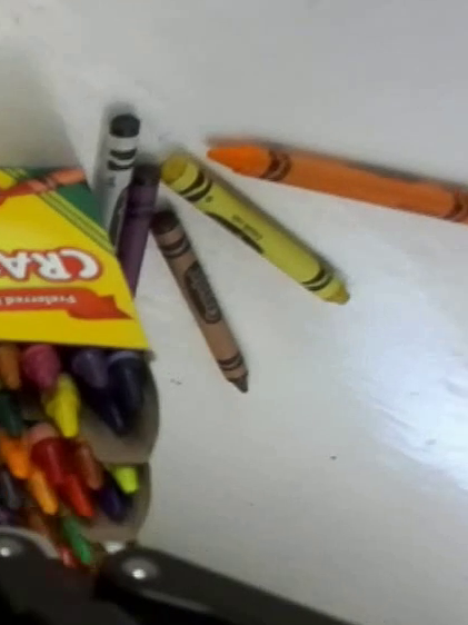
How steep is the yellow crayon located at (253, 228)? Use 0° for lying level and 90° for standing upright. 0 deg.
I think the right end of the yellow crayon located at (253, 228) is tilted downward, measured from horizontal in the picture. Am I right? Yep.
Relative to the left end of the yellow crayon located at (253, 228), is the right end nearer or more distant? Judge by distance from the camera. More distant.
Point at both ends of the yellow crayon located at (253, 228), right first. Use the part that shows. (349, 299) and (164, 162)
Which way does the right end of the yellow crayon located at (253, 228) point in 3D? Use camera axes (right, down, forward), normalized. [0.58, 0.46, 0.68]
